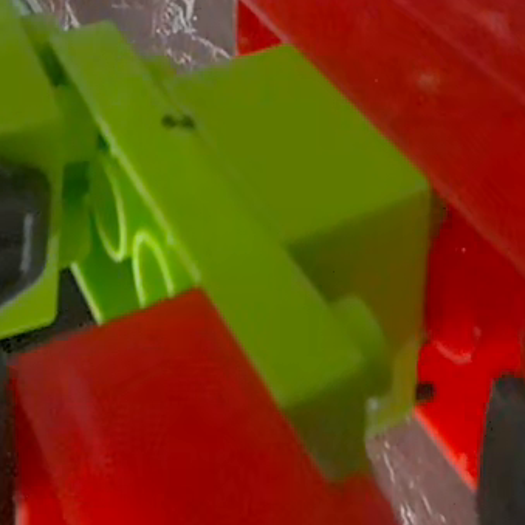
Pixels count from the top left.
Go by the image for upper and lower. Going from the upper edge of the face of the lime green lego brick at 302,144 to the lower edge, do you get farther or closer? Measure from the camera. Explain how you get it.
Normal (right, down, forward): [0.02, -0.73, -0.68]
Result: Closer
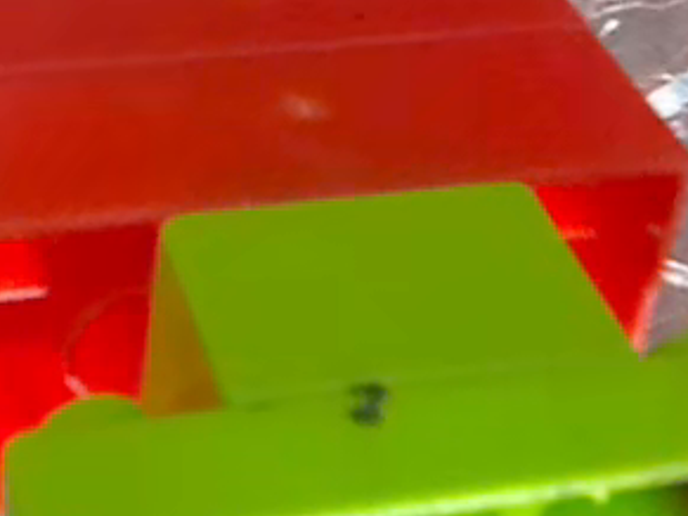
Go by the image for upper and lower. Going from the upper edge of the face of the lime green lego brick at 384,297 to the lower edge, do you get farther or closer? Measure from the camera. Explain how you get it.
Normal (right, down, forward): [0.14, -0.75, -0.64]
Result: Closer
